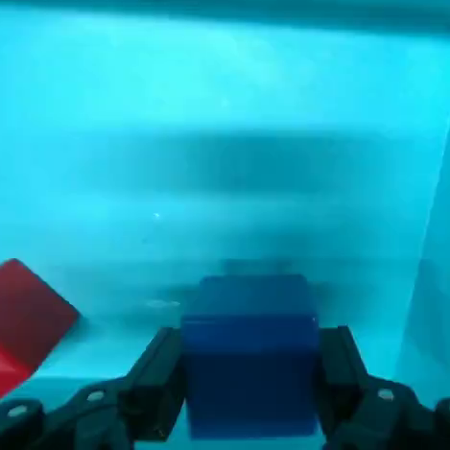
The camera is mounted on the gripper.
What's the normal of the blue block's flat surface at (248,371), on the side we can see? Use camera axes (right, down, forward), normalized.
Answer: [-0.13, 0.18, -0.97]
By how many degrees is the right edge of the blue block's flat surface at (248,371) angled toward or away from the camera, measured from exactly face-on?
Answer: Toward by 4 deg.
